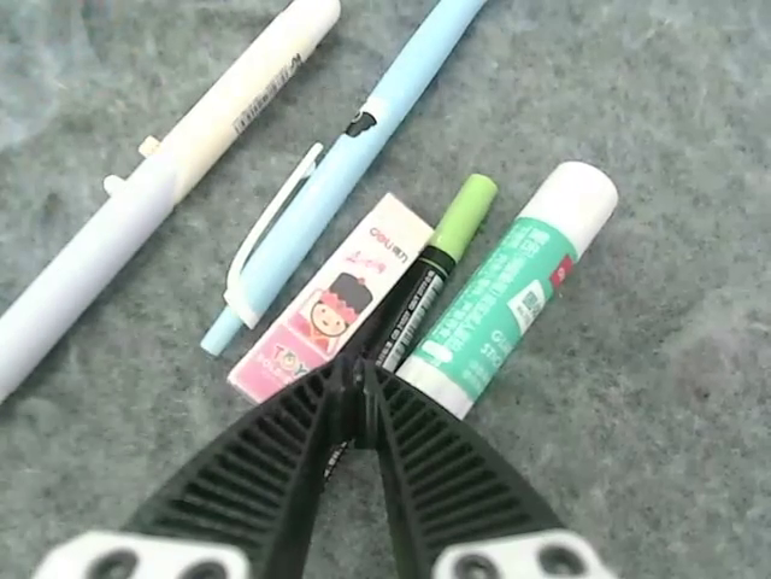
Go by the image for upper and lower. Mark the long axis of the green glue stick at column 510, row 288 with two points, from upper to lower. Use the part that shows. column 596, row 168 and column 430, row 399
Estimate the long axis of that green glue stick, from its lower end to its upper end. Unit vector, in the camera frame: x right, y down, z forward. (0.60, -0.75, 0.28)
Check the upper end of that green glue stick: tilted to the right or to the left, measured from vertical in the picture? Right
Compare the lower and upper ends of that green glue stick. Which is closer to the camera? Lower
